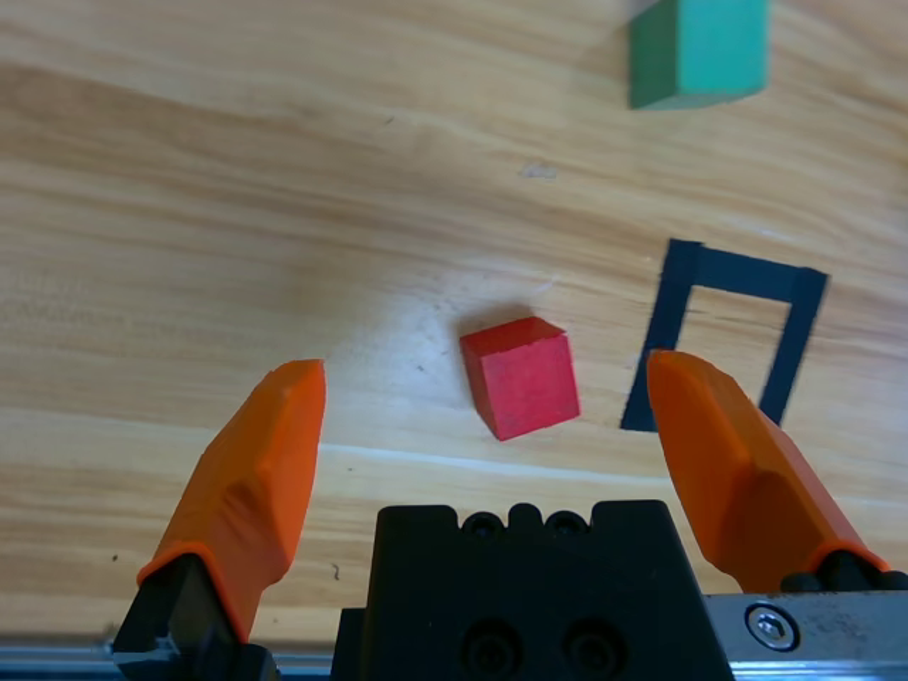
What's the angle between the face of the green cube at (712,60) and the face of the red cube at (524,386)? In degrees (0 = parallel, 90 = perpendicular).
0 deg
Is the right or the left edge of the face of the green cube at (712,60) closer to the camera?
the left edge
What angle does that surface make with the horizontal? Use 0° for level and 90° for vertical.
1 deg
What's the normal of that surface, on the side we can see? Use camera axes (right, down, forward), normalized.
[0.18, 0.22, -0.96]
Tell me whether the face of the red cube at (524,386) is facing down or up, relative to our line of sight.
down
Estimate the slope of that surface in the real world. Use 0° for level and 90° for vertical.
1 deg
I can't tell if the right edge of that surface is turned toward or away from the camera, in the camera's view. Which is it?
away from the camera
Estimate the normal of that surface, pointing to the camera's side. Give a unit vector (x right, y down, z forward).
[0.19, 0.22, -0.96]
